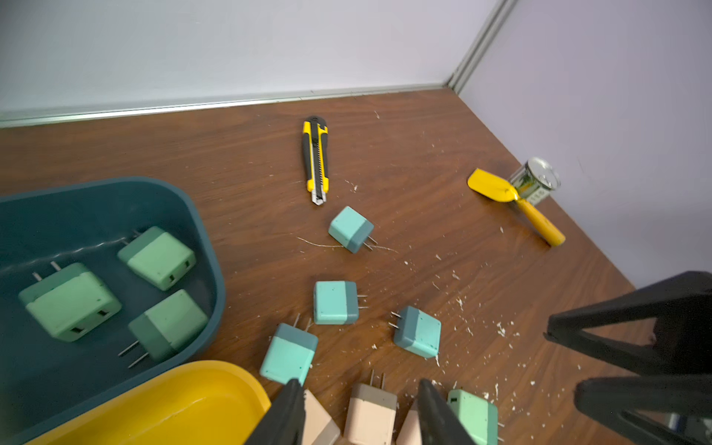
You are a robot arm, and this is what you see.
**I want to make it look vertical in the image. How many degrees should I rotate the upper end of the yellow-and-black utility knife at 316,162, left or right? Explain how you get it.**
Ends: upper 313,115; lower 318,204
Result: turn it 3° right

